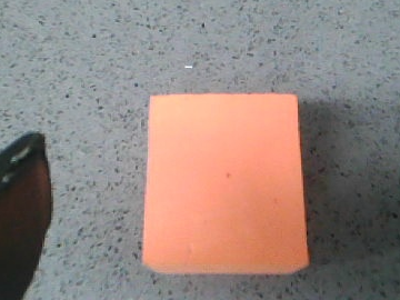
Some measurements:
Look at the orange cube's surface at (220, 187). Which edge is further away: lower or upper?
upper
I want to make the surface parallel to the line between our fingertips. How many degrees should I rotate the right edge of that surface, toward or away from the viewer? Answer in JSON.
{"turn": "toward", "degrees": 3}
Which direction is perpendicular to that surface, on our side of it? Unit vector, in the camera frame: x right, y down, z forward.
[-0.02, -0.27, -0.96]
